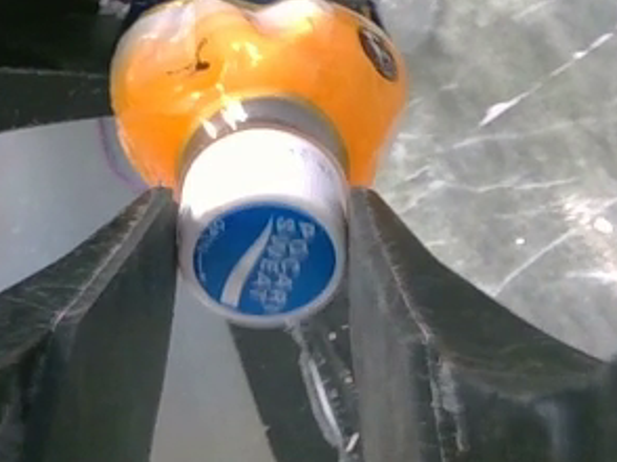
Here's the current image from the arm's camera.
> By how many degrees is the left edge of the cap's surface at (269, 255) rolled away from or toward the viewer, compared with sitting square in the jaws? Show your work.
Normal (right, down, forward): x=0.07, y=0.52, z=-0.85
Line between the fingertips: x=1.00, y=0.00, z=0.01
Result: 4° toward
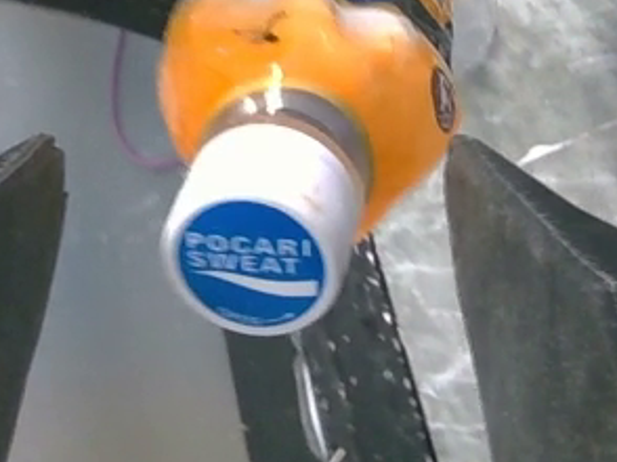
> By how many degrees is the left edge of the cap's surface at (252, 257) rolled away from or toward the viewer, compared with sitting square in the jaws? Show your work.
Normal (right, down, forward): x=-0.13, y=0.58, z=-0.80
Line between the fingertips: x=1.00, y=0.00, z=0.02
Result: 8° away
